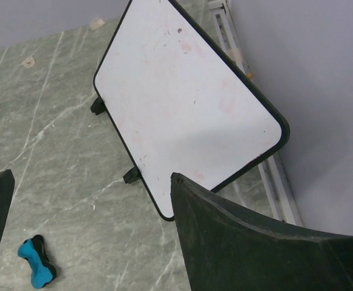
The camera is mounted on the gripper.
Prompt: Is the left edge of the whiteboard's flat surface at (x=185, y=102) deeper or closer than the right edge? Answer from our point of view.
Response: deeper

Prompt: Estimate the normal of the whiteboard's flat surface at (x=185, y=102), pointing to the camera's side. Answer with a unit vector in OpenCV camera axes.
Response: [-0.67, 0.10, -0.73]

